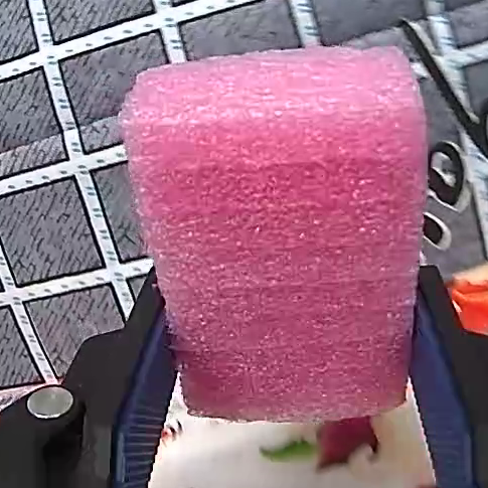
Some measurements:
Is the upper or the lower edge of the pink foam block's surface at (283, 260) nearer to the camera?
upper
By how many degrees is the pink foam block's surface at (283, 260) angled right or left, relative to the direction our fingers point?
right by 2°
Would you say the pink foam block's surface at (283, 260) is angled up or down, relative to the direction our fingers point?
down
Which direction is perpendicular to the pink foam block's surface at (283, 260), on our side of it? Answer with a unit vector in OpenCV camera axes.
(-0.03, 0.61, -0.79)
